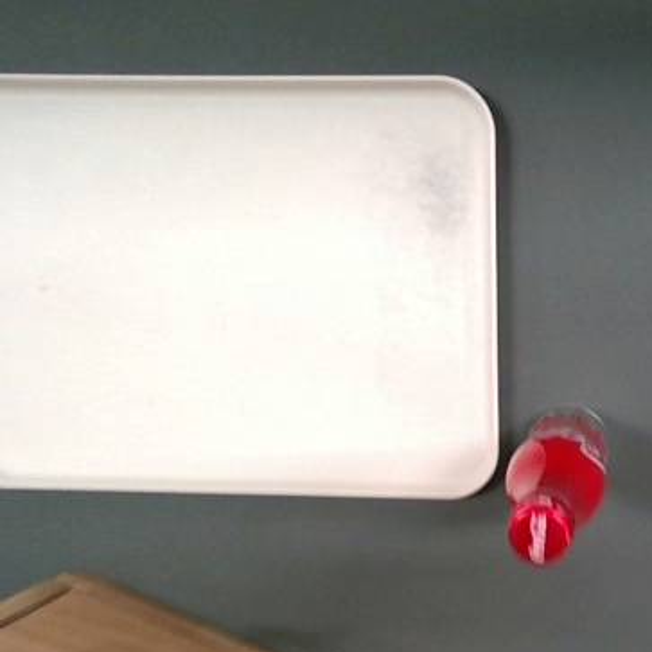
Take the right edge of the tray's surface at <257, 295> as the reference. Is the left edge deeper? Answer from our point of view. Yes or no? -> Yes.
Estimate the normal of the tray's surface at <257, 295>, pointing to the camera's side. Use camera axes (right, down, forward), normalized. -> x=-0.37, y=0.03, z=-0.93
